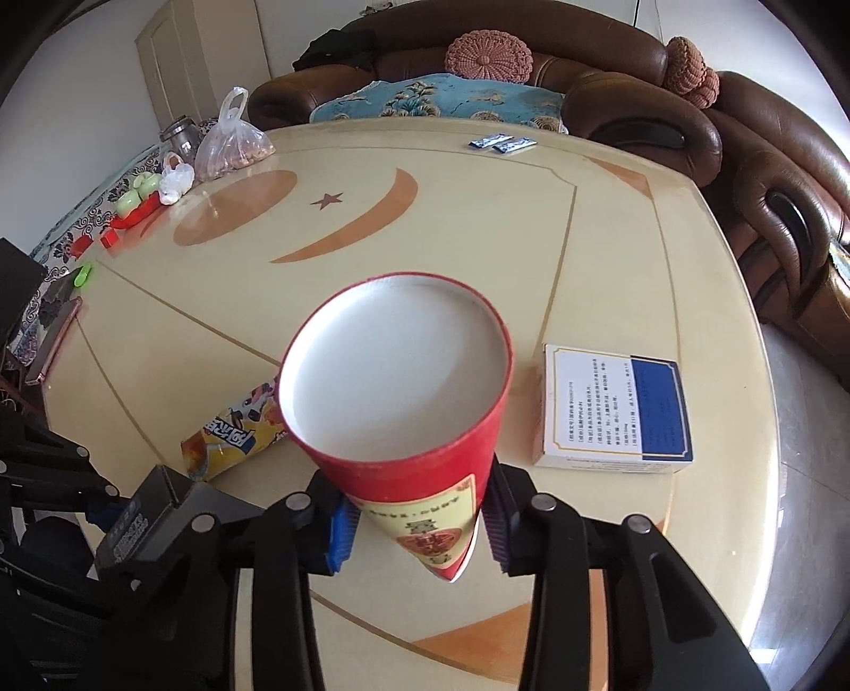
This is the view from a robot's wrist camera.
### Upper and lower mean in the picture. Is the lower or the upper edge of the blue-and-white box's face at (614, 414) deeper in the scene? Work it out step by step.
Normal (right, down, forward): (-0.09, -0.59, -0.80)
Result: Upper.

